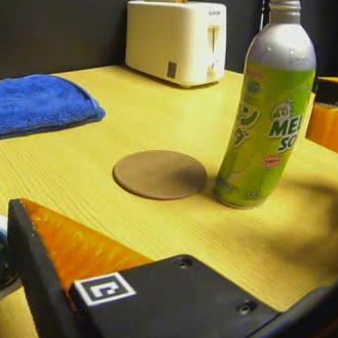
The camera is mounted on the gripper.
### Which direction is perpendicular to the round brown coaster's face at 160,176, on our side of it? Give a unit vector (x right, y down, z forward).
[0.18, -0.86, -0.48]

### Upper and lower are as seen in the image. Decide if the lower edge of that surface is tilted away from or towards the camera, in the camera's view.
Towards the camera.

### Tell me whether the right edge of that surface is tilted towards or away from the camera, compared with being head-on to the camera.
Away from the camera.

